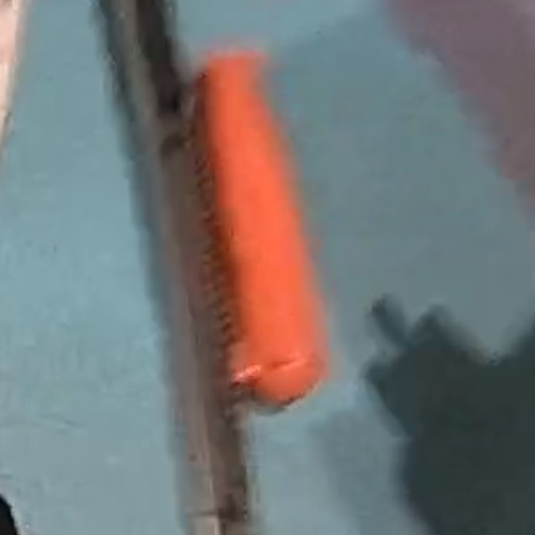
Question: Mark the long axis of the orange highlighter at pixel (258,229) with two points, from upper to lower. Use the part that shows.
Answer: (222,52) and (286,406)

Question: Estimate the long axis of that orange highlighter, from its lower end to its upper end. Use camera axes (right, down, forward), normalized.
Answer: x=-0.17, y=-0.89, z=0.42

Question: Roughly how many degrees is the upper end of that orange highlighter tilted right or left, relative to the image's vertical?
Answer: 10° left.

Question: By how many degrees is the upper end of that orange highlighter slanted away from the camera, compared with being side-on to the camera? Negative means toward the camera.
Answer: 28

